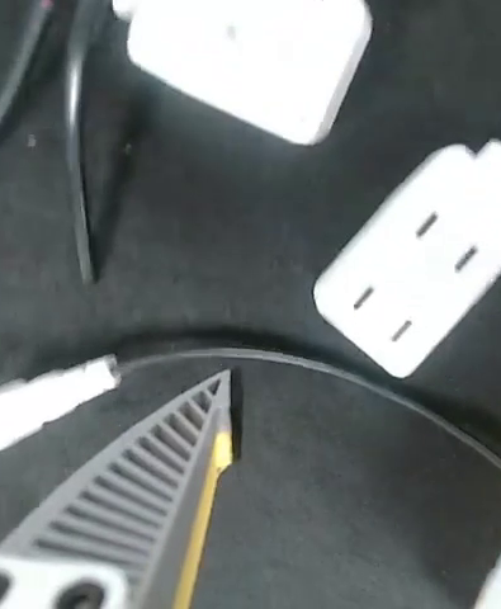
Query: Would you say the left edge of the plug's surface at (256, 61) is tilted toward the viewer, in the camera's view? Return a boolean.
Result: false
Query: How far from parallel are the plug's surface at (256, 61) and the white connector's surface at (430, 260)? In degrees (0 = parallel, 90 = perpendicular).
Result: 8°
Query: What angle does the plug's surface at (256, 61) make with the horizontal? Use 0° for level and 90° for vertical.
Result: 2°
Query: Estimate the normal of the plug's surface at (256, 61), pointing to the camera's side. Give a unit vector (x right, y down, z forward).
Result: x=-0.21, y=0.30, z=-0.93
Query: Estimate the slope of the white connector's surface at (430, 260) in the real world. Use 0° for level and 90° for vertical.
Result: 8°
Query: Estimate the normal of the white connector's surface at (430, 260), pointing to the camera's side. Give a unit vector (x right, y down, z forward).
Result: x=-0.19, y=0.16, z=-0.97
